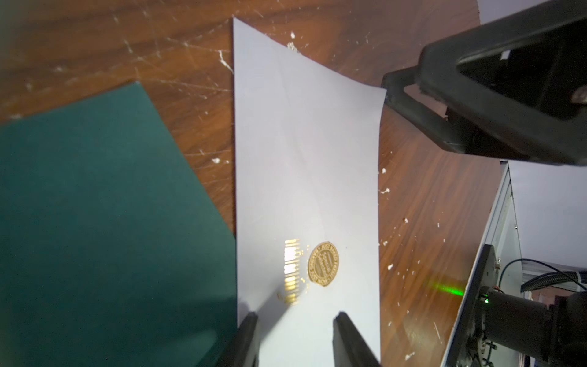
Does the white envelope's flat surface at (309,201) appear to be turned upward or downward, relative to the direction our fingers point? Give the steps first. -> Normal (right, down, forward): x=0.59, y=-0.06, z=-0.81
Fingers: x=0.00, y=-0.39, z=0.92
Result: Up
